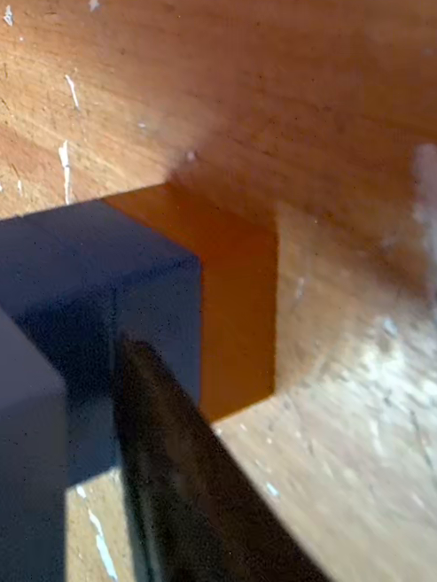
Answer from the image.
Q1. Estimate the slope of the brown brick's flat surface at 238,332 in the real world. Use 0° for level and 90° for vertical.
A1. 87 deg

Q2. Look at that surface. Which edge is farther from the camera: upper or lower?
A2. Lower

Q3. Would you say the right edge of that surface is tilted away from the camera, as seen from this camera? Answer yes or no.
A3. Yes

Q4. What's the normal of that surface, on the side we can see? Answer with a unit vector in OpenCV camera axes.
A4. x=0.66, y=0.39, z=-0.64

